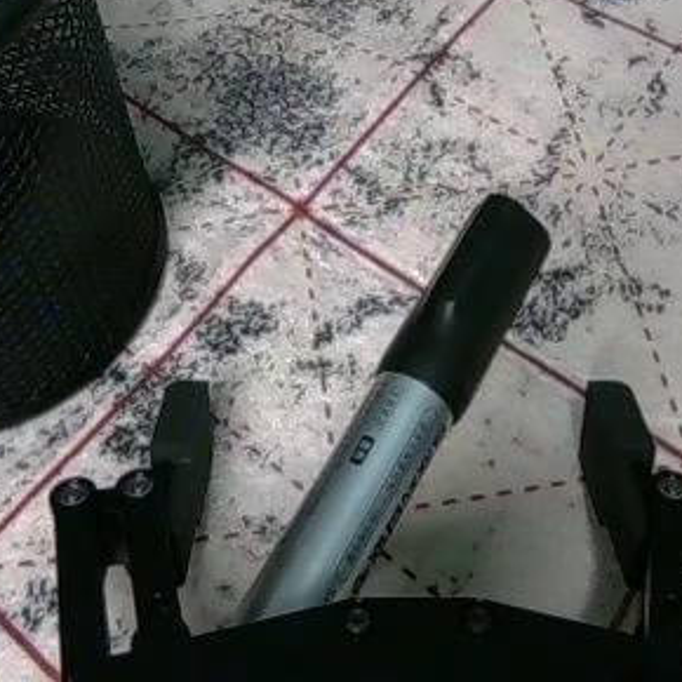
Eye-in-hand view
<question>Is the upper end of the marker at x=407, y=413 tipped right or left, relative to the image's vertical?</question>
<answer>Right</answer>
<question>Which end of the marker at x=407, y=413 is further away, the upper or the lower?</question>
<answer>Upper</answer>
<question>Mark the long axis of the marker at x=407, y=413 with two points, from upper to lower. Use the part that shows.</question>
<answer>x=527, y=209 and x=273, y=640</answer>
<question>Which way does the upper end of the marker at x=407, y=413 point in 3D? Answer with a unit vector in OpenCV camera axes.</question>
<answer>[0.53, -0.78, 0.34]</answer>
